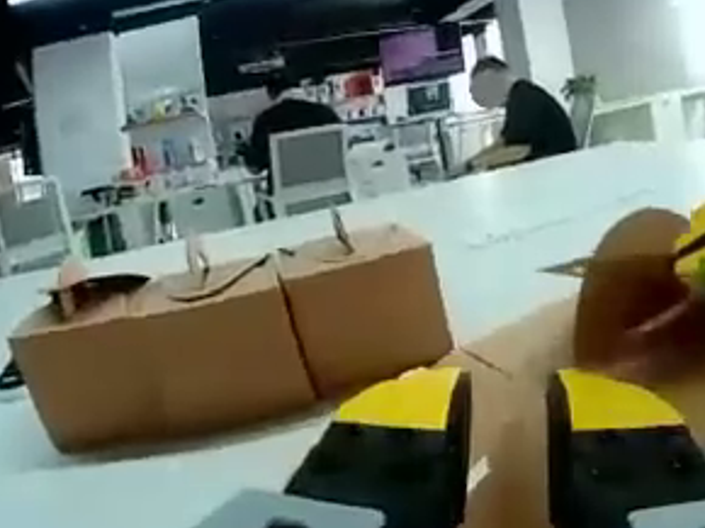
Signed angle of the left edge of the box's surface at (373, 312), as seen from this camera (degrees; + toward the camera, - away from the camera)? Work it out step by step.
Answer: Normal (right, down, forward): (0.18, 0.20, -0.96)
Result: 13
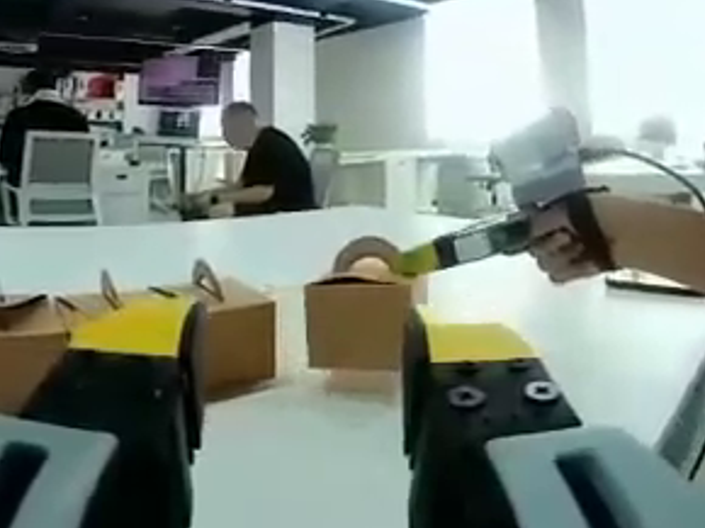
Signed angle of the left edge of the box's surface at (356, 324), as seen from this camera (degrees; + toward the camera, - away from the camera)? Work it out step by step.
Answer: Normal (right, down, forward): (-0.20, 0.28, -0.94)
Result: -12
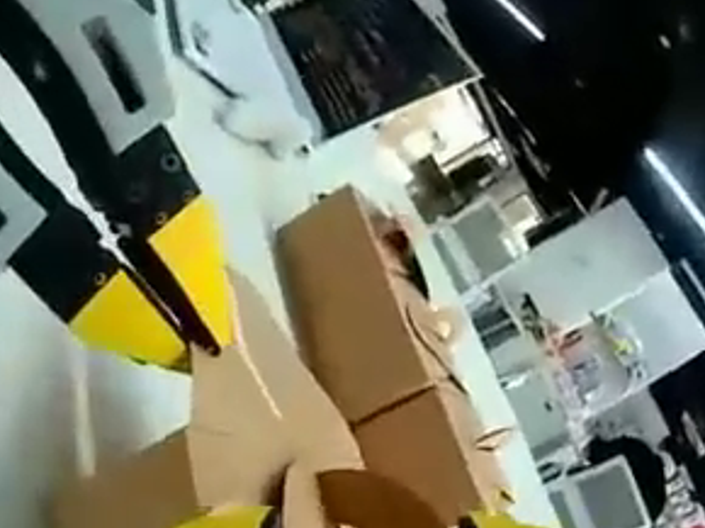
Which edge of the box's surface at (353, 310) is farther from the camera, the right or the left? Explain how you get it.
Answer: Normal (right, down, forward): (-0.49, -0.37, -0.79)
Result: Left.
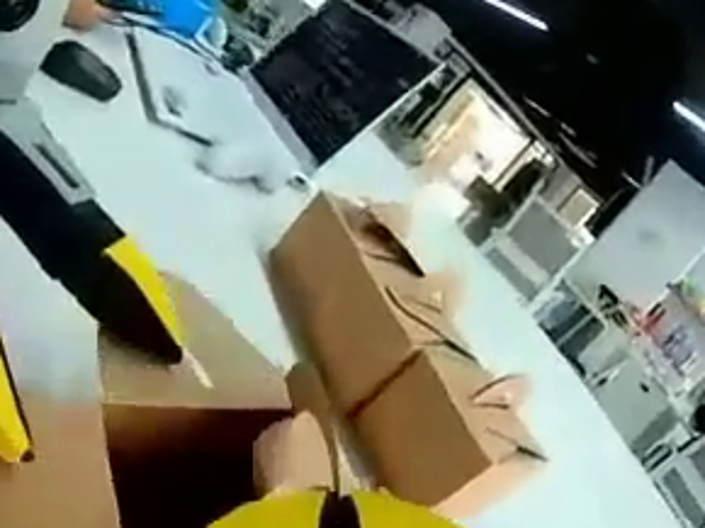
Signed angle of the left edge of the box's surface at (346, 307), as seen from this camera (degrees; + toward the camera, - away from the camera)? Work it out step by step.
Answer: Normal (right, down, forward): (-0.68, -0.30, -0.67)
Result: -45
